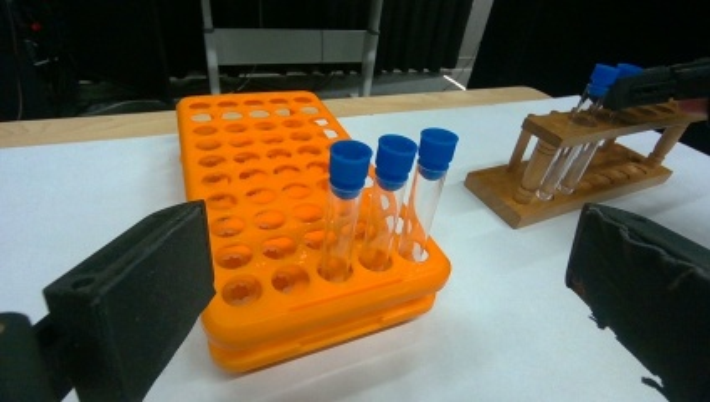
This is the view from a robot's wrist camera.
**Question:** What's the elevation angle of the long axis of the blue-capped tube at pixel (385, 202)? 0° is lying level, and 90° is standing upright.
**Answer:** 85 degrees

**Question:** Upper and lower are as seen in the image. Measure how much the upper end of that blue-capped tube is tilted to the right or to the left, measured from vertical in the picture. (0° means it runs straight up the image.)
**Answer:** Right by 11 degrees

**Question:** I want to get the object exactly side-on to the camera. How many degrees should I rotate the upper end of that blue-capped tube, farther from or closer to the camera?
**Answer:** Turn it farther from the camera by 43 degrees

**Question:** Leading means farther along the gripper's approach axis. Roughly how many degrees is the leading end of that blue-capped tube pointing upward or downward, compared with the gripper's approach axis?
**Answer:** Down by 66 degrees

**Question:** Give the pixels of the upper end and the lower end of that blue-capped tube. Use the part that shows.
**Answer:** (398, 135) and (372, 270)

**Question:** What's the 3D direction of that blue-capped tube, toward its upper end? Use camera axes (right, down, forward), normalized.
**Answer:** (0.08, -0.74, -0.67)

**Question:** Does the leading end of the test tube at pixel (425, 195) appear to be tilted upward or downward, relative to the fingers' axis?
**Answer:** Down

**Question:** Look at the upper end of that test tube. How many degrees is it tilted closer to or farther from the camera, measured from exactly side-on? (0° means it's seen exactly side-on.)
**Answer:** Closer by 35 degrees

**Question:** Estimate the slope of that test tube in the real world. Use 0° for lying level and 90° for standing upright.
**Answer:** 89 degrees

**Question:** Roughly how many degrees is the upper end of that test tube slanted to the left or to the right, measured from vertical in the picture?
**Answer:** Right by 15 degrees

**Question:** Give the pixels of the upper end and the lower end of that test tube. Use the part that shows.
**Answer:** (443, 129) and (407, 259)

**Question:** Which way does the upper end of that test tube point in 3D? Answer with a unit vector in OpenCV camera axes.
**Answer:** (0.11, -0.79, -0.60)

